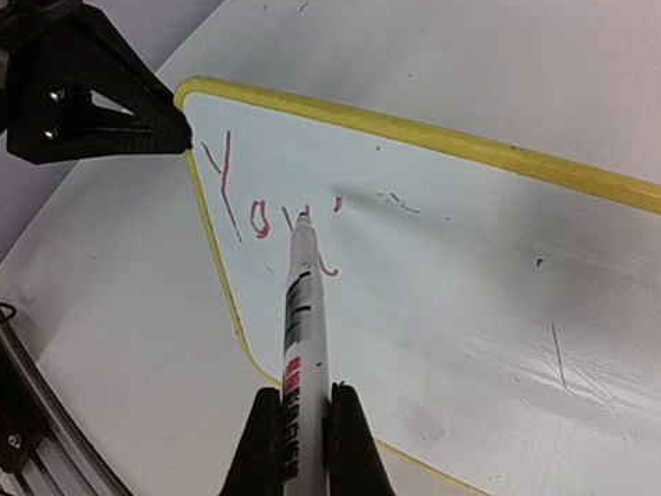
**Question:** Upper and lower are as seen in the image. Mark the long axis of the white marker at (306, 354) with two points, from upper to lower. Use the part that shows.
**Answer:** (307, 213) and (305, 495)

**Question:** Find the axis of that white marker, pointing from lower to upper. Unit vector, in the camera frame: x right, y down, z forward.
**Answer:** [-0.04, -0.57, 0.82]

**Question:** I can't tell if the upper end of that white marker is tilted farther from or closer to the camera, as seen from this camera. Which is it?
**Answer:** farther

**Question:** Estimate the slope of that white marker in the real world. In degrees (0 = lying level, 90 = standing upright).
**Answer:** 26°

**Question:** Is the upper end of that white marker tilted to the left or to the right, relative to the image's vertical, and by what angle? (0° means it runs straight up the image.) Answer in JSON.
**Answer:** {"direction": "none", "degrees": 0}

